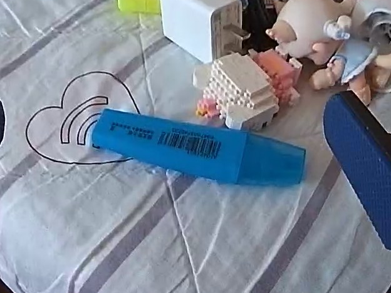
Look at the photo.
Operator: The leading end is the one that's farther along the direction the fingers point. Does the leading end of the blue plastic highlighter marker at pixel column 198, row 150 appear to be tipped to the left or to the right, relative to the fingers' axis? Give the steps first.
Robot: Ends: left column 94, row 124; right column 304, row 169
Axis, right to left (right, down, forward): [-0.96, -0.22, 0.16]
Fingers: [-0.09, -0.64, 0.76]
Result: To the left.
